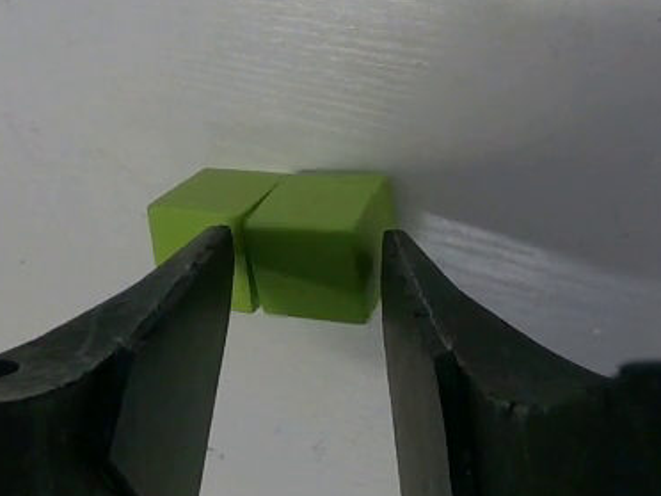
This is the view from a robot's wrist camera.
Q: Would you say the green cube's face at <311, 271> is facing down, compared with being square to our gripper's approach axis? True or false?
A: false
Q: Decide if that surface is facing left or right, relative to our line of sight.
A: left
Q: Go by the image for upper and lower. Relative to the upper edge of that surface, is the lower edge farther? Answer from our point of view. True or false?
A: true
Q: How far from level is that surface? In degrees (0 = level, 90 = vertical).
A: 5°
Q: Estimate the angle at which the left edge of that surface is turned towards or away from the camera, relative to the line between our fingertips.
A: away from the camera by 20°
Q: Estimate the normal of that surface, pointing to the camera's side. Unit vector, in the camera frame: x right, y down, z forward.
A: (-0.35, 0.51, -0.79)
